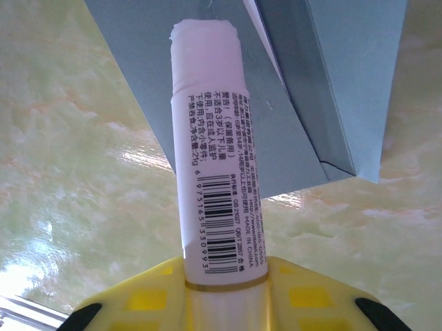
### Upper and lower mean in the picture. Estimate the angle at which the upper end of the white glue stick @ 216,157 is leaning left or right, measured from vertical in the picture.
left by 5 degrees

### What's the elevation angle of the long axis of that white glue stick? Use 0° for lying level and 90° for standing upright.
30 degrees

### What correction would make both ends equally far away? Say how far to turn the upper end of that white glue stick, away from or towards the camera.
turn it towards the camera by 10 degrees

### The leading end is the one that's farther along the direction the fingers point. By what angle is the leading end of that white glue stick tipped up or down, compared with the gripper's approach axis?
up by 59 degrees

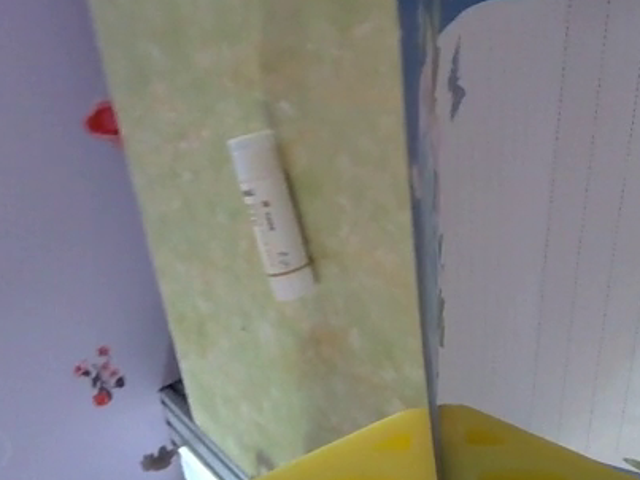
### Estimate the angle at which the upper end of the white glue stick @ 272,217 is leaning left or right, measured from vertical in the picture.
left by 16 degrees

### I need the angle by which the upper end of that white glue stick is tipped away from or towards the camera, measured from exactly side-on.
towards by 6 degrees

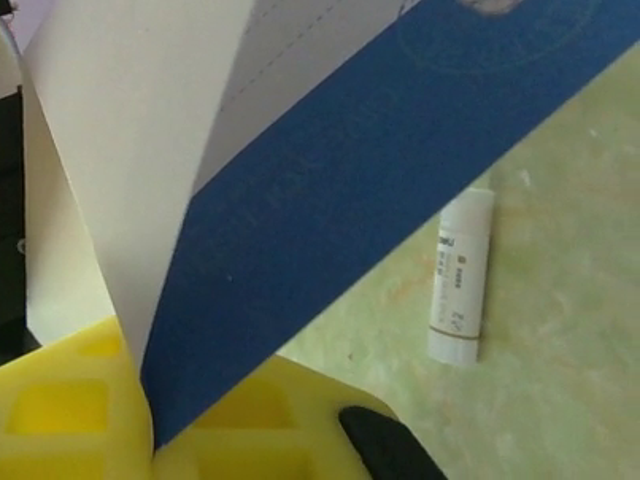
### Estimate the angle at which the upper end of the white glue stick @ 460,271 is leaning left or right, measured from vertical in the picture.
right by 5 degrees

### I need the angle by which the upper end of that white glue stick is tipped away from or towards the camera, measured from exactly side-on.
towards by 5 degrees

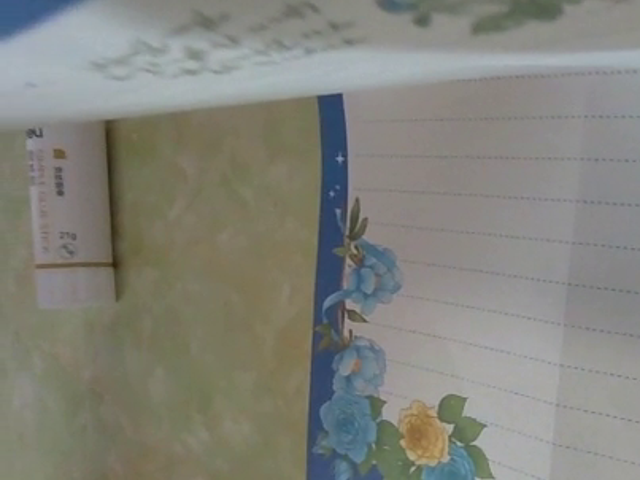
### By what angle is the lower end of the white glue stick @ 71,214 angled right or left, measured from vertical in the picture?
right by 4 degrees

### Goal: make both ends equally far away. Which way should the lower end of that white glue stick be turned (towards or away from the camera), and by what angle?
turn it away from the camera by 5 degrees

